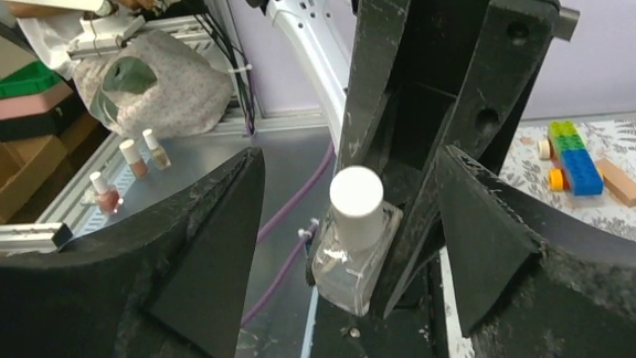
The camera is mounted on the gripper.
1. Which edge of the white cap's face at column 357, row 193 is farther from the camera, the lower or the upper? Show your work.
Normal (right, down, forward): x=-0.14, y=-0.42, z=-0.90
Result: The upper edge.
